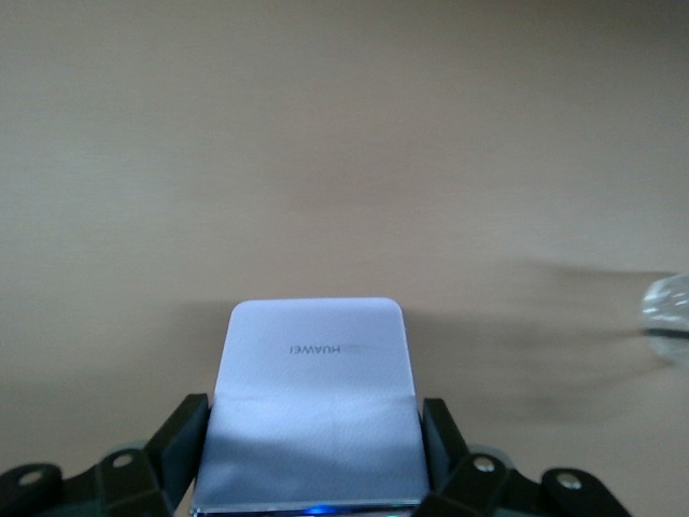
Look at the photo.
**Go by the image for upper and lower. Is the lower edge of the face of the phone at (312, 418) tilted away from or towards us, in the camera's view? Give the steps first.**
Normal (right, down, forward): (-0.01, -0.69, -0.72)
Result: Towards

